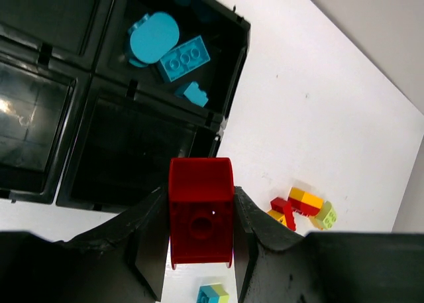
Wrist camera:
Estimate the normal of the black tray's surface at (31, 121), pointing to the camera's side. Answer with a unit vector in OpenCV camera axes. (0.50, 0.15, -0.85)
